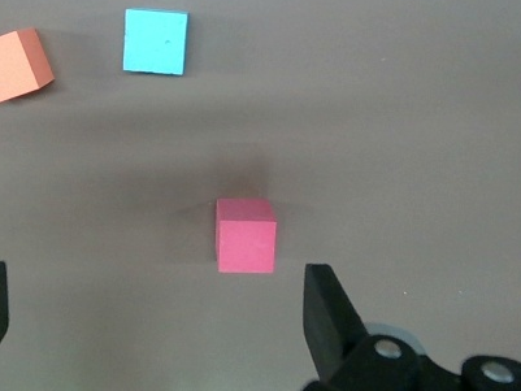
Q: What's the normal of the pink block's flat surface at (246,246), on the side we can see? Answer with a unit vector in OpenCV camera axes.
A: x=0.10, y=0.37, z=-0.92
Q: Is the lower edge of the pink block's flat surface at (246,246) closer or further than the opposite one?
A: further
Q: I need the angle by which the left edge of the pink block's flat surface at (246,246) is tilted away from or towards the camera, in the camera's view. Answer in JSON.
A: {"direction": "towards", "degrees": 5}
